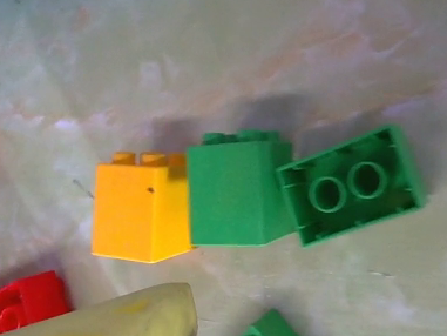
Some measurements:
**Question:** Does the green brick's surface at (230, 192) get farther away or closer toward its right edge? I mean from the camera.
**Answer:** closer

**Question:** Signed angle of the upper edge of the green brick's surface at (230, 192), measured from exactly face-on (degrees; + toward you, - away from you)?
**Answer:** 5

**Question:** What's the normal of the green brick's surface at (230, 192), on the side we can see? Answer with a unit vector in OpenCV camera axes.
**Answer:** x=-0.53, y=0.03, z=-0.85

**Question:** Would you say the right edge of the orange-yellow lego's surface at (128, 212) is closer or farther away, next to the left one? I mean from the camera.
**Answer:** closer

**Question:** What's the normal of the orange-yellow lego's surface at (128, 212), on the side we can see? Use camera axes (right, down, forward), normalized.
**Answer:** x=-0.52, y=0.03, z=-0.85

